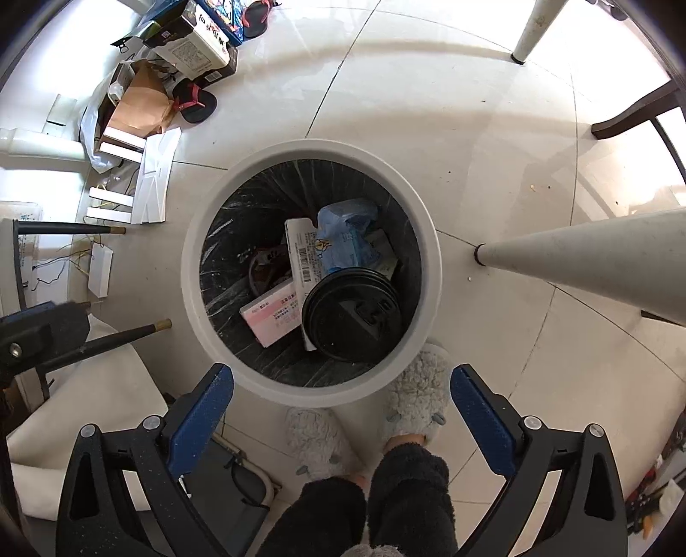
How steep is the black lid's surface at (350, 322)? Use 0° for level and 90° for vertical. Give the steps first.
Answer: Normal (right, down, forward): (0.01, 0.26, -0.97)
Up: (-0.16, 0.04, -0.99)
Result: 16°
